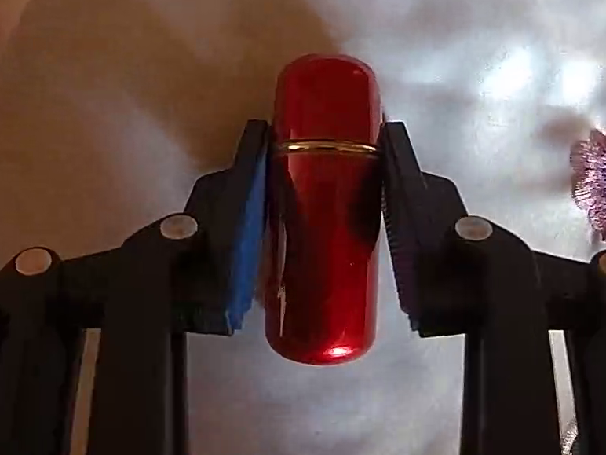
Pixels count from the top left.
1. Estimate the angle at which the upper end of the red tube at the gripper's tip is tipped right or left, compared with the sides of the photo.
4° right
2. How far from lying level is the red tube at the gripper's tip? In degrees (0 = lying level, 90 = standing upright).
3°
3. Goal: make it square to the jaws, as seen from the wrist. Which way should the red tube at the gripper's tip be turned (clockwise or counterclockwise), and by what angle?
turn it 5° counterclockwise
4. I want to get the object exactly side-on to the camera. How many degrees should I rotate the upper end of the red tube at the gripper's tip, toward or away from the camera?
turn it 3° toward the camera
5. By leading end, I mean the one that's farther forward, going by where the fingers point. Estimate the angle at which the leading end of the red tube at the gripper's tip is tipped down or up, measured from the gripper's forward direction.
49° up
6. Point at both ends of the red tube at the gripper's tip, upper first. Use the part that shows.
column 334, row 55 and column 313, row 364
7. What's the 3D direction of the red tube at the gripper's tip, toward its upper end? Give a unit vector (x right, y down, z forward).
[0.08, -1.00, 0.00]
